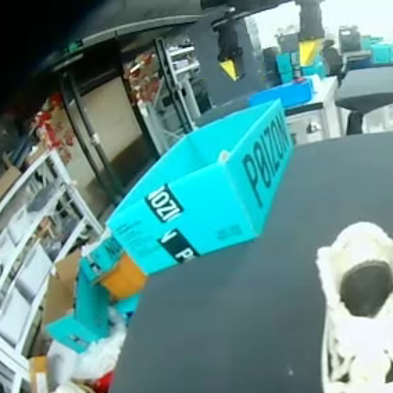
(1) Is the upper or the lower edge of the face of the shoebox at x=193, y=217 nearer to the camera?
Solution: the upper edge
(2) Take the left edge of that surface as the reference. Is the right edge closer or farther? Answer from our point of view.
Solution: closer
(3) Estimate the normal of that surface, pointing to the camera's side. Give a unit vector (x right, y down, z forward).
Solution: [-0.32, 0.52, -0.79]
